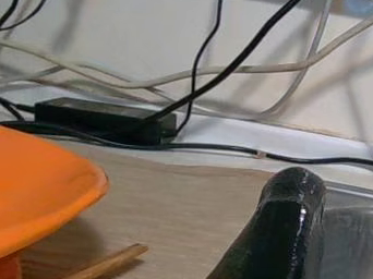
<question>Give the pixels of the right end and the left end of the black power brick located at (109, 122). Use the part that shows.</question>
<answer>(174, 137) and (35, 105)</answer>
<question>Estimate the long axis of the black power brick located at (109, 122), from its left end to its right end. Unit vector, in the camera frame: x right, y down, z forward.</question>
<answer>[0.92, 0.22, -0.32]</answer>
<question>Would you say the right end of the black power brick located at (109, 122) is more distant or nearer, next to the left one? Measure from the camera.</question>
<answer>nearer</answer>
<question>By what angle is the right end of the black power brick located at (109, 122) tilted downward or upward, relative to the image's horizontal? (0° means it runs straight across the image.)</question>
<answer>13° downward</answer>
